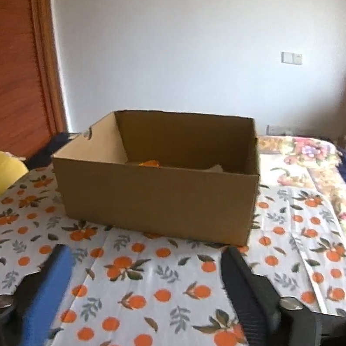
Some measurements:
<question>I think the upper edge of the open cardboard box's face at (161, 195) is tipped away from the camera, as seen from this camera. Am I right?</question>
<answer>No</answer>
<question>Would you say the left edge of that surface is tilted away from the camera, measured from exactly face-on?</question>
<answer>Yes</answer>
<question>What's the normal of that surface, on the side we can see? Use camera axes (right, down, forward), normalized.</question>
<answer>(-0.23, 0.52, -0.82)</answer>
